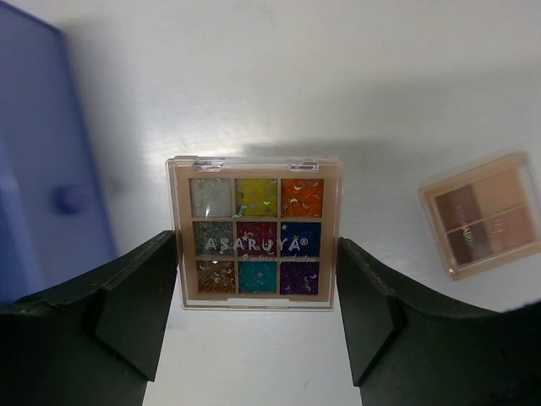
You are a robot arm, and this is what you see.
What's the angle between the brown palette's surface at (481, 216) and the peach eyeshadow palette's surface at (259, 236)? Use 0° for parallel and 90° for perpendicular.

8 degrees

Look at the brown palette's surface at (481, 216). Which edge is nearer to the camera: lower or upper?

Upper

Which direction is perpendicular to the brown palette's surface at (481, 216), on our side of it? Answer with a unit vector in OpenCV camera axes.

[-0.08, 0.16, -0.98]

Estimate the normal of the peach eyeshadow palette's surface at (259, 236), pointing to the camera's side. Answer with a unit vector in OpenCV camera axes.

[-0.03, 0.29, -0.96]

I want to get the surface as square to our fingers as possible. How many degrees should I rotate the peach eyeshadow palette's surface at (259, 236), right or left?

Turn it 2 degrees right

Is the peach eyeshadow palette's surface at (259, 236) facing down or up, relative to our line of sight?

Down

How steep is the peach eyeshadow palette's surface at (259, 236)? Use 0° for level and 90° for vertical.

7 degrees

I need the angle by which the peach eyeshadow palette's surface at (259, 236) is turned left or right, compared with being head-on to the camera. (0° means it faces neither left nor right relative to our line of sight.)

4 degrees left

